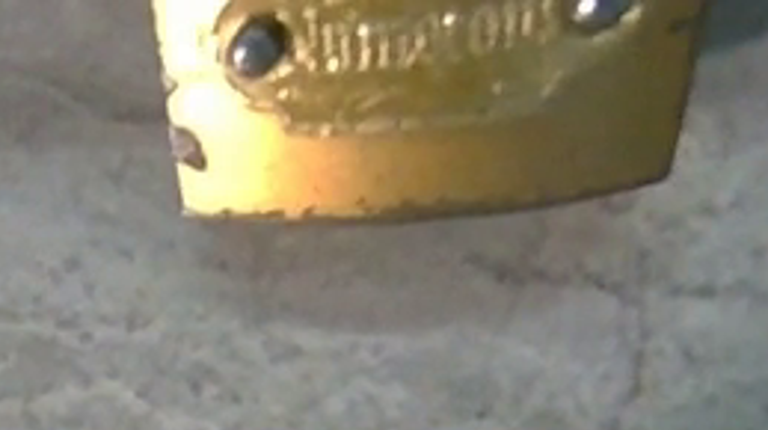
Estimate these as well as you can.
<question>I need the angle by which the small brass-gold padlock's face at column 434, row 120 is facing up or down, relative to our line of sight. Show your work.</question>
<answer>Normal (right, down, forward): x=0.02, y=0.53, z=-0.85
Result: down by 29 degrees</answer>
